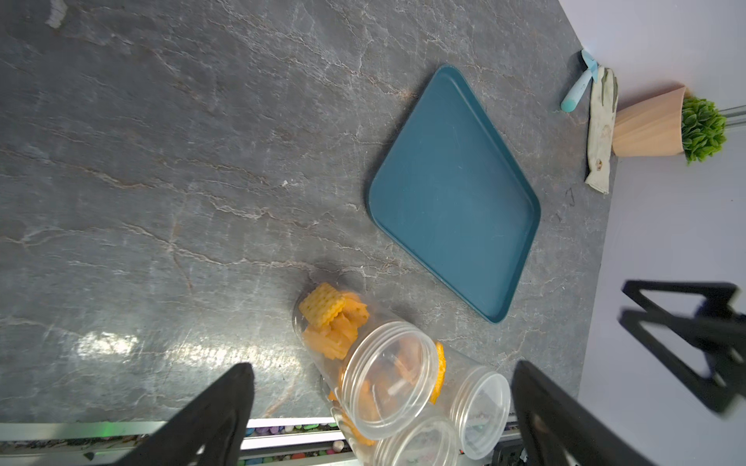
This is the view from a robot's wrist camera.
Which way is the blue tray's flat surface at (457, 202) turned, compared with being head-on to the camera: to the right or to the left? To the right
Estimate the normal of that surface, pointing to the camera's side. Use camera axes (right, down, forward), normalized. [0.53, 0.05, -0.85]
